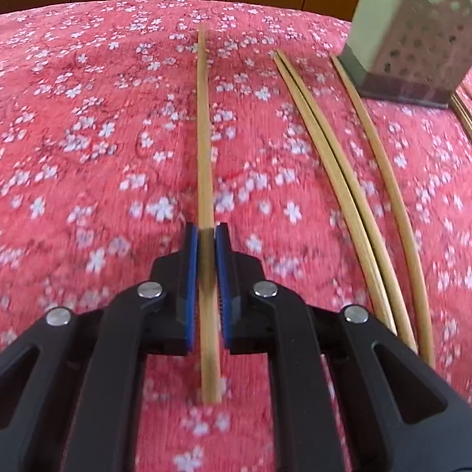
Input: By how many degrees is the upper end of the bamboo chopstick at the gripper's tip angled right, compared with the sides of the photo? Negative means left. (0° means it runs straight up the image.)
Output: -2
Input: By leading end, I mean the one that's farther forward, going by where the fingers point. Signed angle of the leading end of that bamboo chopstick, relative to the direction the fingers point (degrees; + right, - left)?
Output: -1
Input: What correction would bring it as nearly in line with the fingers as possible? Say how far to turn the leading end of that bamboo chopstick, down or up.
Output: Turn it 36 degrees down.
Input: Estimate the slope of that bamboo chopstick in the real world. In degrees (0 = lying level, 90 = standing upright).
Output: 1 degree.
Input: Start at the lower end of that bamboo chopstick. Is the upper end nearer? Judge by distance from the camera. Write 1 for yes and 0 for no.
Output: 0
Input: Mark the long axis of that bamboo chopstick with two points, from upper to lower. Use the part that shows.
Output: column 200, row 23 and column 211, row 404
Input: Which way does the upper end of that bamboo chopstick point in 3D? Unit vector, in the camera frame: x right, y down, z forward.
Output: (-0.08, -0.91, 0.41)
